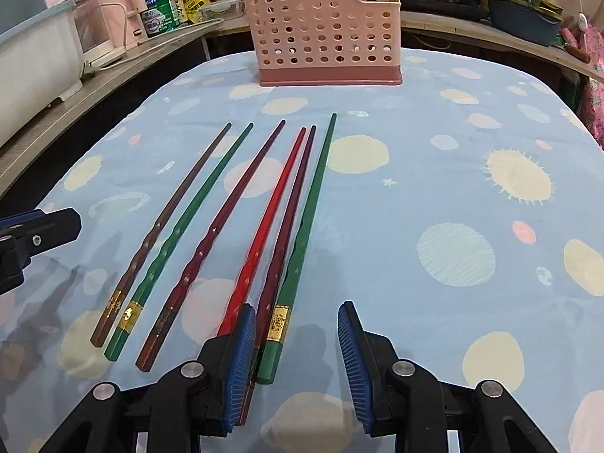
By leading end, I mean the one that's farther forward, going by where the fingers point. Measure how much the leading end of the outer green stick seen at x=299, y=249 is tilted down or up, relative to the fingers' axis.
up by 36°
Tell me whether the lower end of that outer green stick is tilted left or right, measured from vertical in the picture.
left
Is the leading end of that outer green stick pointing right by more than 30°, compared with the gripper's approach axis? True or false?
false
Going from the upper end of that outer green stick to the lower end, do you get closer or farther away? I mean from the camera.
closer
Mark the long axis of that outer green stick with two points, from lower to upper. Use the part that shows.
x=263, y=384 and x=334, y=113
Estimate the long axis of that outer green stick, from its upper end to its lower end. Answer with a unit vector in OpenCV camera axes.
x=-0.20, y=0.73, z=-0.66
